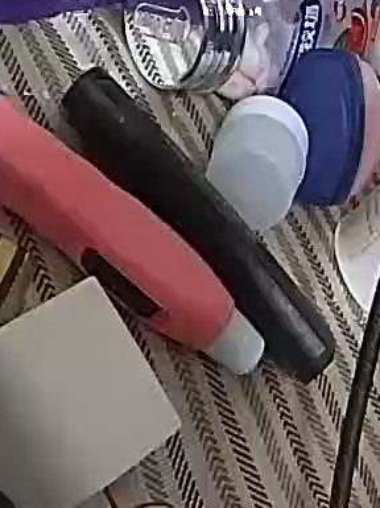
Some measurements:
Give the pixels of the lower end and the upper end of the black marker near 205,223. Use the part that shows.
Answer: 323,371 and 73,82
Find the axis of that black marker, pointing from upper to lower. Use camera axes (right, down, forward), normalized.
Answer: (0.69, 0.72, 0.06)
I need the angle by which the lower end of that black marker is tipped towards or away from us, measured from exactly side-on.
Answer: Away from us by 3°
